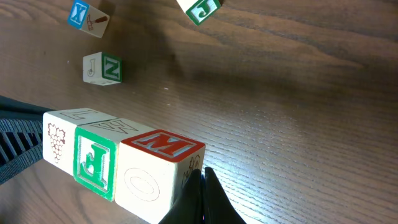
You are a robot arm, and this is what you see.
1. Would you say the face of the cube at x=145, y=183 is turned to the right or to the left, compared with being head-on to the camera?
To the left
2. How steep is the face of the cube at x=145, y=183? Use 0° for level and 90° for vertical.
6°
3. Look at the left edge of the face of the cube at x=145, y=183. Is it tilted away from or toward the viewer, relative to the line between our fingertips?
Away from the viewer
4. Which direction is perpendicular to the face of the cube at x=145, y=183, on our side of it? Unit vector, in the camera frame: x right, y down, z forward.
[-0.39, 0.07, -0.92]
